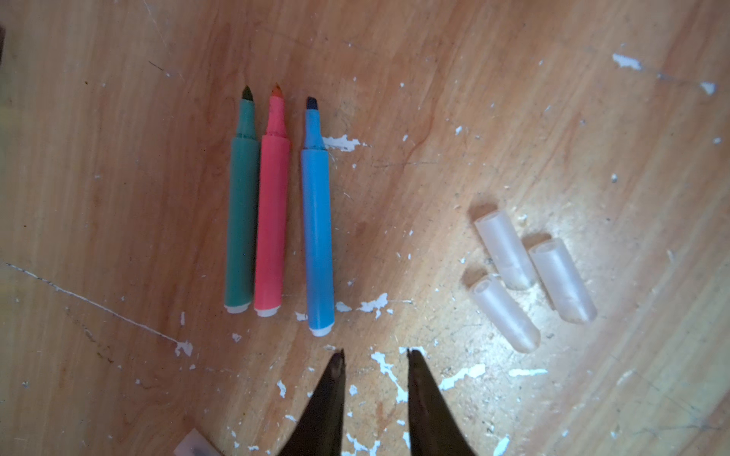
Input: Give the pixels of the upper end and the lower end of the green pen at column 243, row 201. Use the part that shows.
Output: column 248, row 86 and column 238, row 313
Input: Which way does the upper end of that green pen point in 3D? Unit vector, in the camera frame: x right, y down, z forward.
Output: x=0.12, y=-0.97, z=-0.19
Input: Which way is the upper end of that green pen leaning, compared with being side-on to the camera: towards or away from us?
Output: Towards us
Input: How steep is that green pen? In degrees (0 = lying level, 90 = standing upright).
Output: 0°
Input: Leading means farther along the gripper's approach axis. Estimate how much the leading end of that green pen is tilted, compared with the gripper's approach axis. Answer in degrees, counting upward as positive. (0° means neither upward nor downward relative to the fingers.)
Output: 73
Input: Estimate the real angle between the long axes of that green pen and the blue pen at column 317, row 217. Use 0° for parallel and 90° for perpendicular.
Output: 9°
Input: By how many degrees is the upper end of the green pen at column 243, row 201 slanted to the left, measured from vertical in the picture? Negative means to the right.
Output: -3
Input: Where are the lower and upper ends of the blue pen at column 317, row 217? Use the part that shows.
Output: column 323, row 336 and column 311, row 97
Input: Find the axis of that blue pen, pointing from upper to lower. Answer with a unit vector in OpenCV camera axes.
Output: x=0.02, y=0.99, z=0.17
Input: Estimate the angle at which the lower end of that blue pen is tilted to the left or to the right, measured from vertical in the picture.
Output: 3° to the right
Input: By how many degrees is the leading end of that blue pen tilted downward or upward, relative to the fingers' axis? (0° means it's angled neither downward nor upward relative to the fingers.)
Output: 71° upward
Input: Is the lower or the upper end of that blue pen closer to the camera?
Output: The upper end
